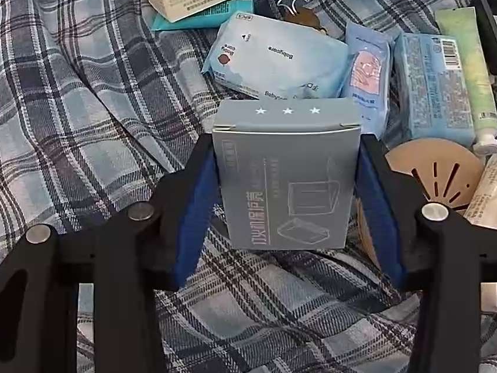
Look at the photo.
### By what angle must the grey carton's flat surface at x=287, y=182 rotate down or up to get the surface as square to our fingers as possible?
Turn it up by 5 deg

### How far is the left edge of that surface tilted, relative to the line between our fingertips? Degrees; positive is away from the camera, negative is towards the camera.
0

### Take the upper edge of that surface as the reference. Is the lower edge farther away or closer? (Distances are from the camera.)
Farther away

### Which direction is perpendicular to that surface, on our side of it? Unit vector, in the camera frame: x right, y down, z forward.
[-0.08, 0.67, -0.74]

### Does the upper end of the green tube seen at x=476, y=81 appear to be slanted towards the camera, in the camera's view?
No

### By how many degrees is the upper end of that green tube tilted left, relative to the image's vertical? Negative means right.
13

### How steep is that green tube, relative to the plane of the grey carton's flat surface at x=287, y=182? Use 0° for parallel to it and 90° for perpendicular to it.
61 deg

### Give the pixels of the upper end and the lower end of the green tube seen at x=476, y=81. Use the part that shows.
x=455, y=5 and x=491, y=158

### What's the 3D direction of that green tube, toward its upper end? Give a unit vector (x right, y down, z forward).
[0.18, -0.93, 0.32]

